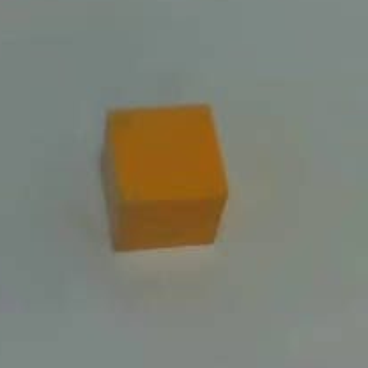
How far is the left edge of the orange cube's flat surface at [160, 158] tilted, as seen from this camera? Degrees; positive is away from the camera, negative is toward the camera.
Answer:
-4
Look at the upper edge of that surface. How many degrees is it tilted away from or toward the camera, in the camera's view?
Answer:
31 deg away from the camera
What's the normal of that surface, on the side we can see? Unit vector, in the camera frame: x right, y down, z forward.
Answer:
[0.07, -0.49, -0.87]
